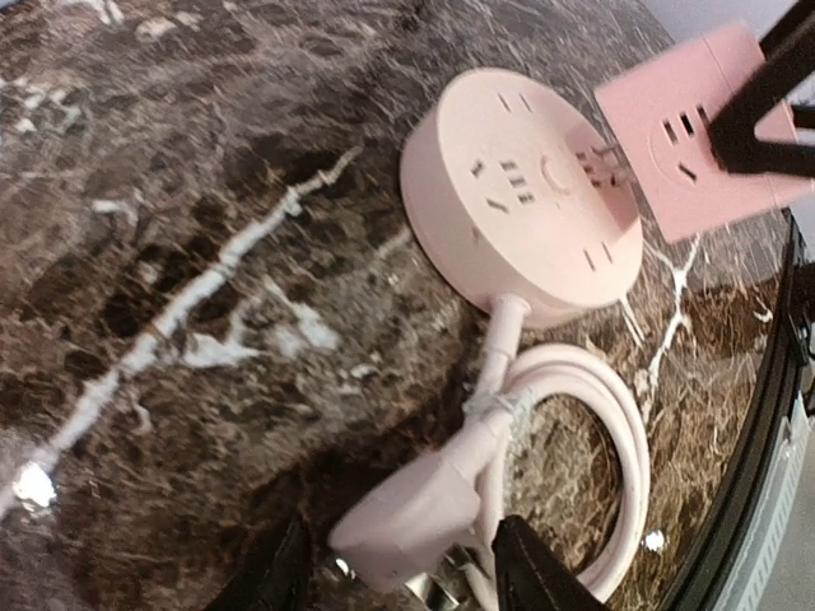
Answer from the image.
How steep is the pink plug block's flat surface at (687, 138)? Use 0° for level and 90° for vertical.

78 degrees

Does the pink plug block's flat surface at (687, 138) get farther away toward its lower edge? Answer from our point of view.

yes

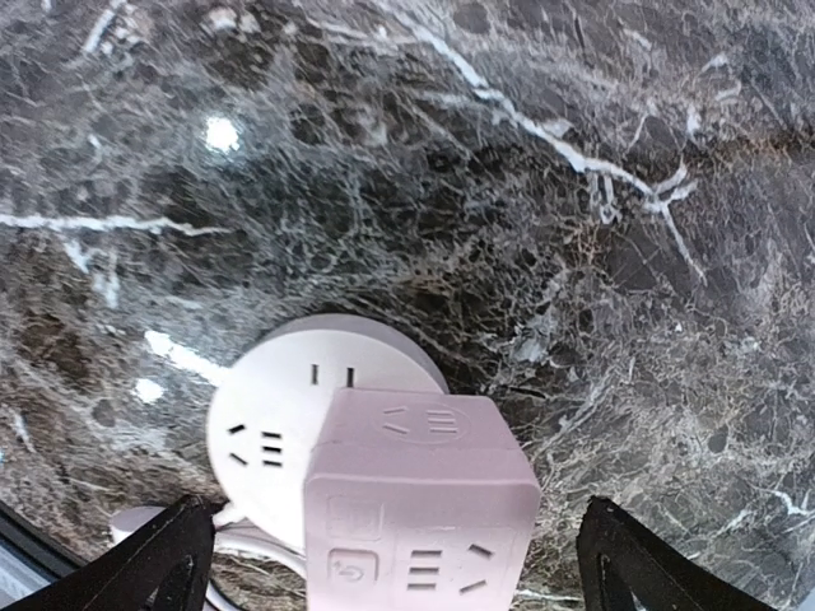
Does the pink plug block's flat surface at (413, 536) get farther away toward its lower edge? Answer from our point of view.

yes

